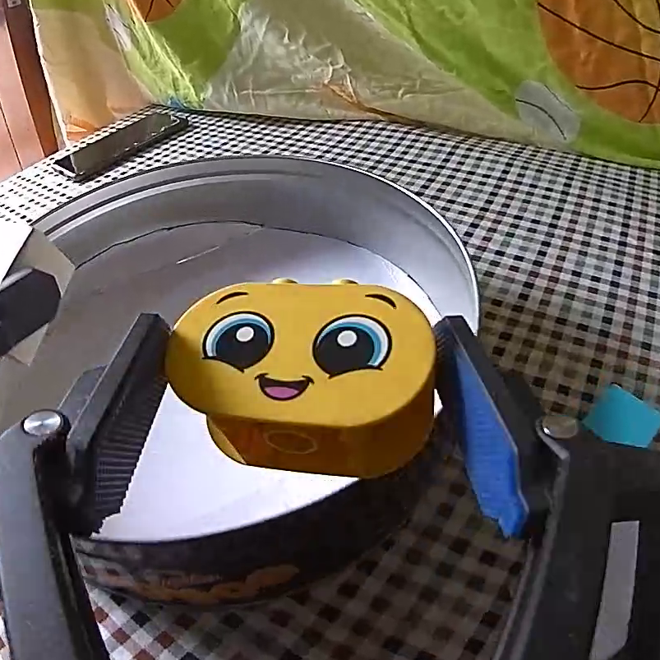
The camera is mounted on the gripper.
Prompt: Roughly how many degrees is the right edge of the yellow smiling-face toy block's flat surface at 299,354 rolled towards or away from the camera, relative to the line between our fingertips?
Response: Towards by 10°.

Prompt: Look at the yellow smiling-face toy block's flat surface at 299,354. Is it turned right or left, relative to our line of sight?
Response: Left.

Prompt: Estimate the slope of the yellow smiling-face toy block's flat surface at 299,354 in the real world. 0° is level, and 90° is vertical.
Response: 9°.

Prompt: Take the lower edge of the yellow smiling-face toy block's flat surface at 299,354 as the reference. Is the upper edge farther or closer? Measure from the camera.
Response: Farther.

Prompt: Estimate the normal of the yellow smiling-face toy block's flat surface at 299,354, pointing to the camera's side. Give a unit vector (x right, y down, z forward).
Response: [-0.12, -0.58, -0.80]

